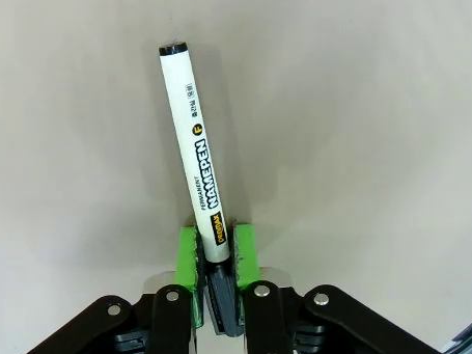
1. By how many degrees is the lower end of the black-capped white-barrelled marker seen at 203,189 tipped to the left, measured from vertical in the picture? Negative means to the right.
-11
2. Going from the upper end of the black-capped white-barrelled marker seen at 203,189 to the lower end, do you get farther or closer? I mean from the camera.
farther
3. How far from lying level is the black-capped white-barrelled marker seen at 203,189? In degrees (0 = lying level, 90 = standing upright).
4°
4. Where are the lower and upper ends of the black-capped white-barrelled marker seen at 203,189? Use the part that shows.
232,336 and 175,43
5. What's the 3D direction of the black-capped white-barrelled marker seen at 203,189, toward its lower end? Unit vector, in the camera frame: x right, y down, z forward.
(0.15, 0.91, 0.38)
